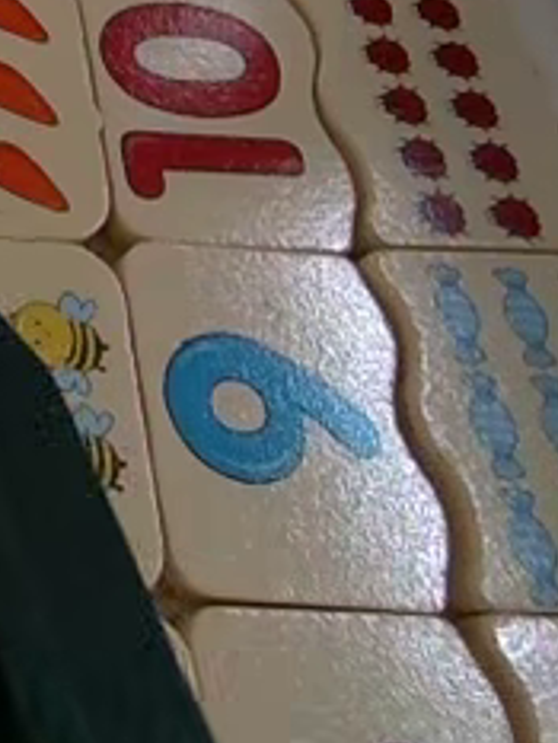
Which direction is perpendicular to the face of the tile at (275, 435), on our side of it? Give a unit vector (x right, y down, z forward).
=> x=0.47, y=-0.30, z=-0.83
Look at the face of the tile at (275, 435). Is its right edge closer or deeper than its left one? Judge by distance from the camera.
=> deeper
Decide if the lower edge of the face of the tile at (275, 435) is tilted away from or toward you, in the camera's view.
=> toward
